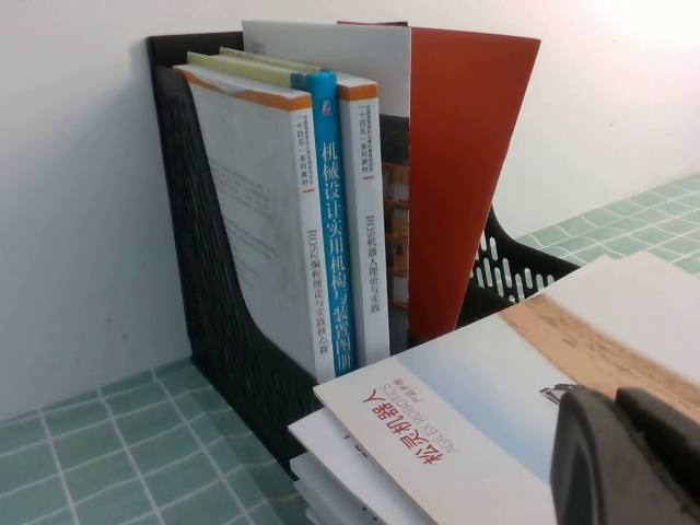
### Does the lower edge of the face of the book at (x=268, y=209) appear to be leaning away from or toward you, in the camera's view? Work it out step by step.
Normal (right, down, forward): (-0.83, 0.27, -0.48)
Result: away

